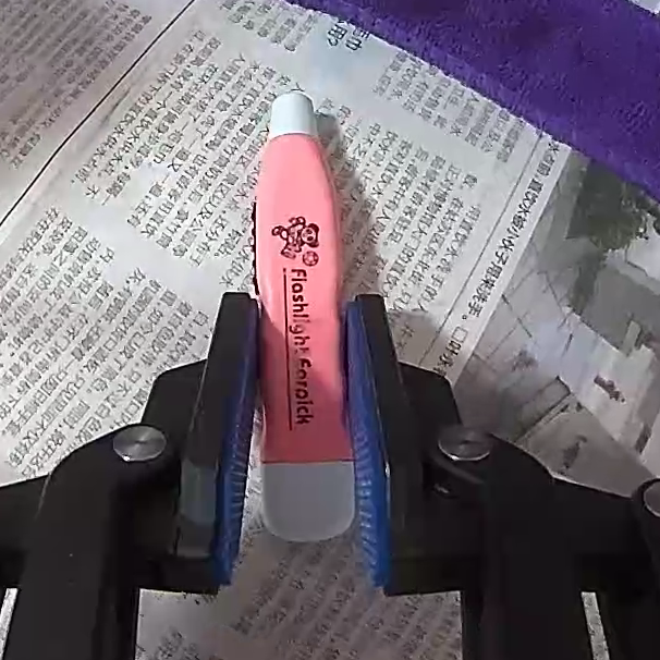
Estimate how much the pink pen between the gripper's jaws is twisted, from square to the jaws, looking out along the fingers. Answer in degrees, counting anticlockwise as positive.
3

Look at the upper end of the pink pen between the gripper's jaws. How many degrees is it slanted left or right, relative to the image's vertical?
2° left.

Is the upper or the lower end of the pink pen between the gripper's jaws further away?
Upper.

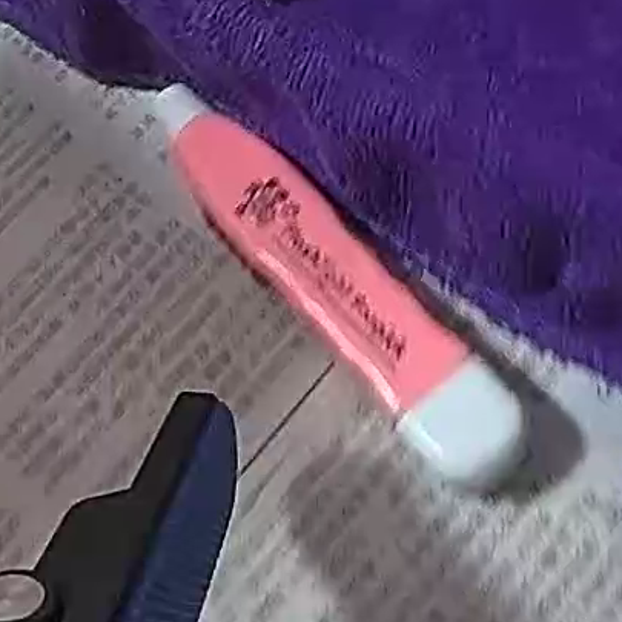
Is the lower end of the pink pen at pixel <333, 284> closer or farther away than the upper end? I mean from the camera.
Closer.

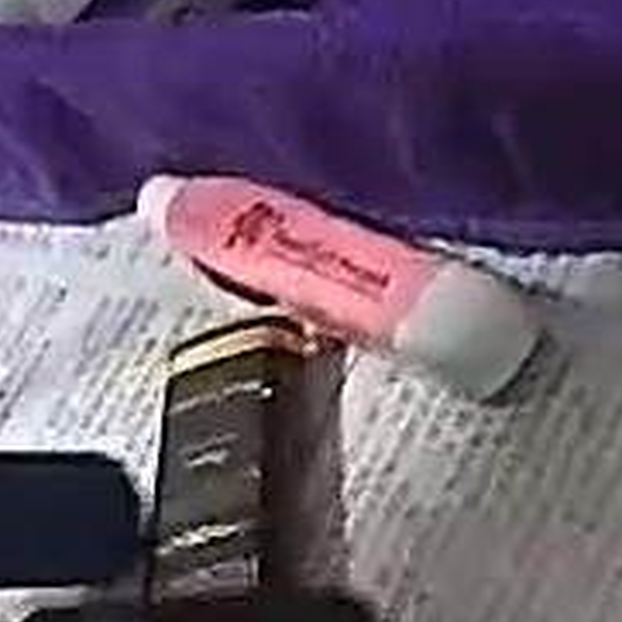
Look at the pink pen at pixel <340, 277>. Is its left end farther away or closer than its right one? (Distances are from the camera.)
Farther away.

